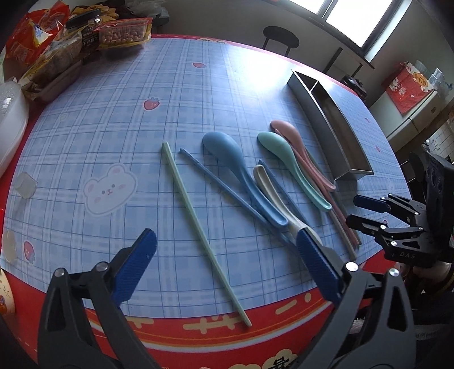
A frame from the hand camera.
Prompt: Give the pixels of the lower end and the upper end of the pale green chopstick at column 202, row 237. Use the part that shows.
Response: column 250, row 326 and column 164, row 142

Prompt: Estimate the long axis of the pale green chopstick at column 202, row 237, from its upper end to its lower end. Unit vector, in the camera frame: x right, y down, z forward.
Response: (0.43, 0.86, -0.28)

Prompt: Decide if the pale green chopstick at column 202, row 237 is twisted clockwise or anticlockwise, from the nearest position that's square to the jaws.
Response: anticlockwise

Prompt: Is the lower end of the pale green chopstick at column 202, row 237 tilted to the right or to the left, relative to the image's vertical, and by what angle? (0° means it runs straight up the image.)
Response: 25° right

